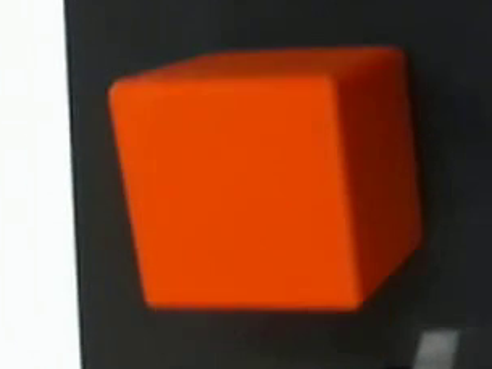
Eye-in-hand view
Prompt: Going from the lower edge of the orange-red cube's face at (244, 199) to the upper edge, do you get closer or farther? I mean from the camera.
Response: Closer

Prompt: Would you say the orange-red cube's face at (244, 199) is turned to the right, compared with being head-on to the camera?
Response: No

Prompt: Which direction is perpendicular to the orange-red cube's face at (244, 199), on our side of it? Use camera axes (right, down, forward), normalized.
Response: [-0.40, 0.26, -0.88]

